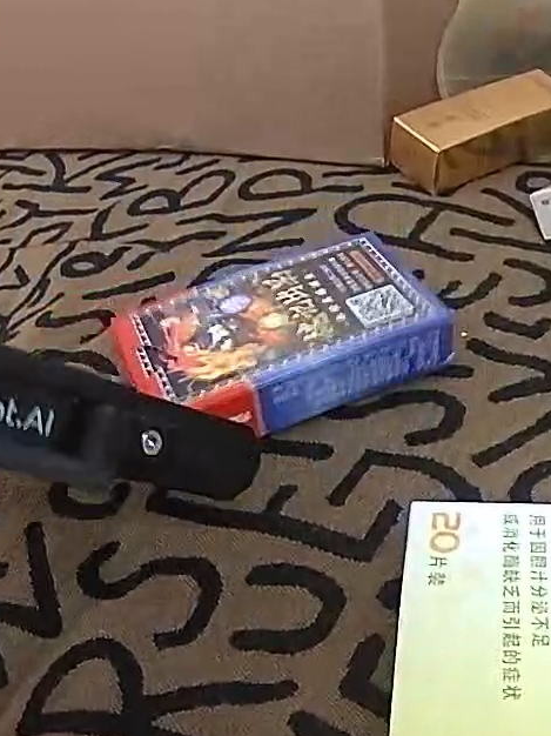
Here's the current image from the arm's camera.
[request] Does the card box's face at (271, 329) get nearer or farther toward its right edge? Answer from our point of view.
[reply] Nearer.
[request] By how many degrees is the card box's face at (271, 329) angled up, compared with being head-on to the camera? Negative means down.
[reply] 55
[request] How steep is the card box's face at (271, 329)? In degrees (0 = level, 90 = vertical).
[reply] 3 deg.
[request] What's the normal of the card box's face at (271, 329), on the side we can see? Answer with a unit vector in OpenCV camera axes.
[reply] [-0.13, -0.78, -0.61]
